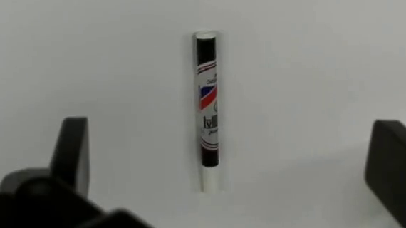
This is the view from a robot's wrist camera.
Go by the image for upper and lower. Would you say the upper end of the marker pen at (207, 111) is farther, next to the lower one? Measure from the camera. No.
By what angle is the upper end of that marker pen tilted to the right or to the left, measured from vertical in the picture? Left by 2 degrees.
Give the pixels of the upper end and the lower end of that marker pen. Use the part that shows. (204, 31) and (210, 192)
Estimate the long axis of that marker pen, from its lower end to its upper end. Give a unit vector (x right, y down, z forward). x=-0.03, y=-0.93, z=-0.38
